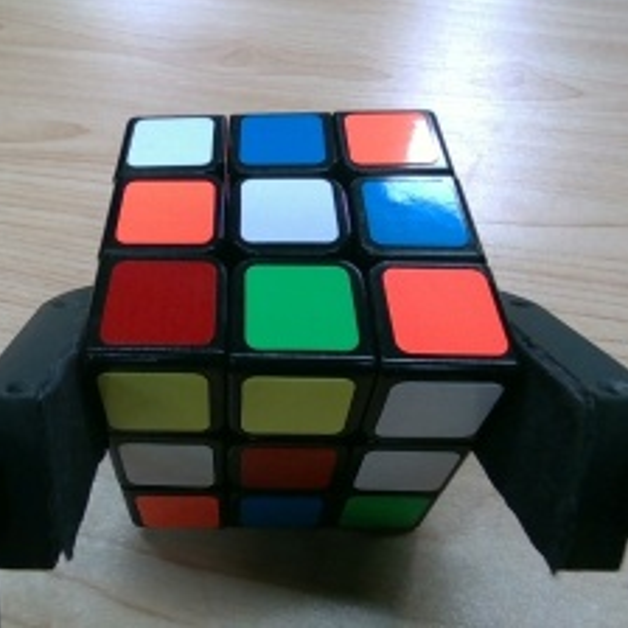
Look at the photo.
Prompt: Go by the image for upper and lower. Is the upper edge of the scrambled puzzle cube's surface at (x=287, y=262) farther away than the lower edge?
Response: yes

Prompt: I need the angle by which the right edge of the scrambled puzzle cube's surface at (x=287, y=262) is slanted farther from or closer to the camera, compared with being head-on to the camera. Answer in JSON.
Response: {"direction": "farther", "degrees": 4}

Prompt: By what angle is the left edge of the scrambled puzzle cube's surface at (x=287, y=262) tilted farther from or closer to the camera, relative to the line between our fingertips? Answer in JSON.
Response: {"direction": "farther", "degrees": 2}

